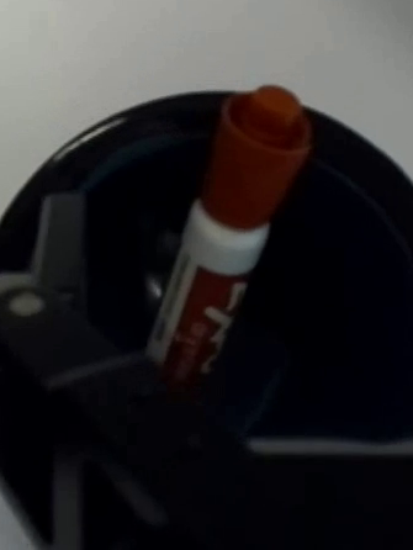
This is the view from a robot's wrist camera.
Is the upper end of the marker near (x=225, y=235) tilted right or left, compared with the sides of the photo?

right

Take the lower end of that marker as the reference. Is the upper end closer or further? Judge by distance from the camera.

closer

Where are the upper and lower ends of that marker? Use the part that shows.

(x=285, y=89) and (x=165, y=384)

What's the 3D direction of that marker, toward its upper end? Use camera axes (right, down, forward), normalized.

(0.28, -0.69, -0.67)

